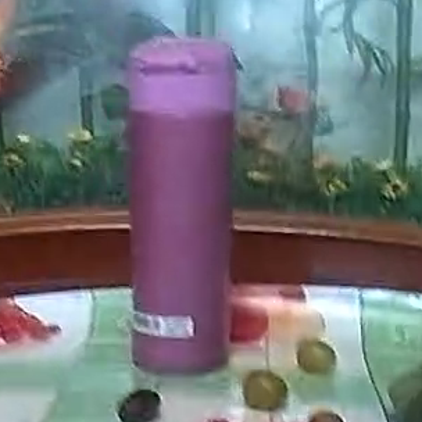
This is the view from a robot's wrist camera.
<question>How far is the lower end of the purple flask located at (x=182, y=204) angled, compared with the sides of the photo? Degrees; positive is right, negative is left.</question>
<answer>-2</answer>
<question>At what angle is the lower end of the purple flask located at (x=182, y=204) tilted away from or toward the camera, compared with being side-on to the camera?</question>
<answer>away by 8 deg</answer>
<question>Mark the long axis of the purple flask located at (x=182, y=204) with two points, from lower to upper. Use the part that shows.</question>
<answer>(x=177, y=375) and (x=187, y=36)</answer>
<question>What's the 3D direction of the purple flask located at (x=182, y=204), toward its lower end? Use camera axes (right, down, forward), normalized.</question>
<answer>x=-0.05, y=0.99, z=0.14</answer>
